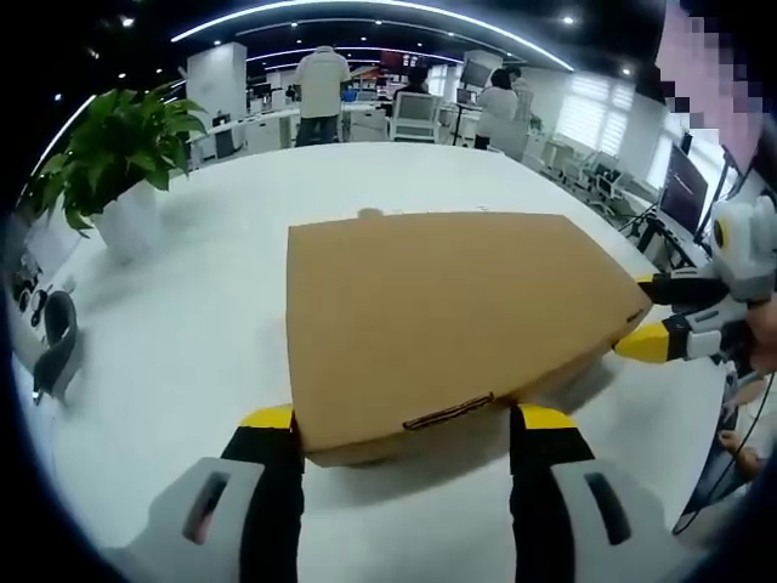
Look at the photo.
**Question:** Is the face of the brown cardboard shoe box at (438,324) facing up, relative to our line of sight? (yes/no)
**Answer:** Yes

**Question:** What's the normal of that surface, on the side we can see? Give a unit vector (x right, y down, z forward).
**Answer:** [0.05, -0.69, -0.73]

